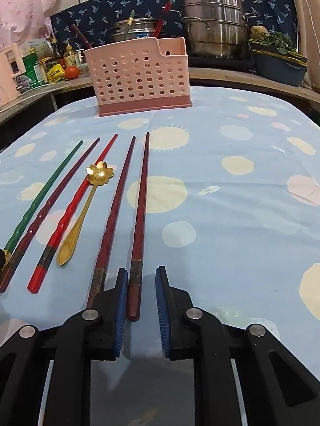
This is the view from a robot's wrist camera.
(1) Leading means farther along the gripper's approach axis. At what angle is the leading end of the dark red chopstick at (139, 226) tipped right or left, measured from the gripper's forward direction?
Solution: right by 4°
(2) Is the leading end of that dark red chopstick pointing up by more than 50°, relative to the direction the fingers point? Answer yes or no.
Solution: no
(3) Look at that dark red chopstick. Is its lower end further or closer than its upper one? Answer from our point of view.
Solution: closer
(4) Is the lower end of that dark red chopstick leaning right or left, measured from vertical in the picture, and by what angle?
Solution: left by 5°
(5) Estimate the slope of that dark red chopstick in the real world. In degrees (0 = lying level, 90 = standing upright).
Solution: 1°
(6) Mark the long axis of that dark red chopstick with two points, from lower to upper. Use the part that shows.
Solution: (132, 321) and (147, 132)
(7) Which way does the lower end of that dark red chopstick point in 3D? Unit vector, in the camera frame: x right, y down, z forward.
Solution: (0.00, 0.71, -0.70)
